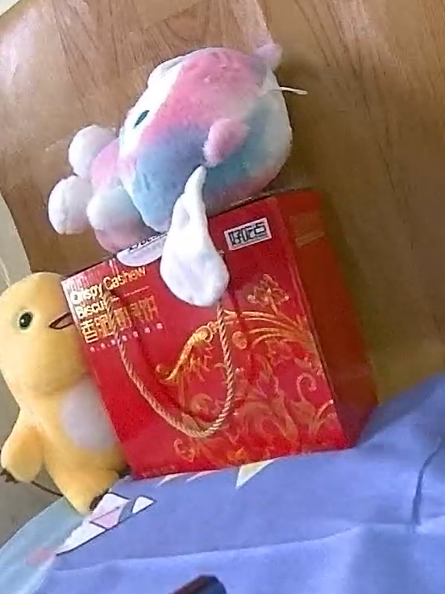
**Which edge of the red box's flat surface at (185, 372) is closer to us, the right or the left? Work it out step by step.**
Normal (right, down, forward): (-0.42, 0.21, -0.88)
Result: Right

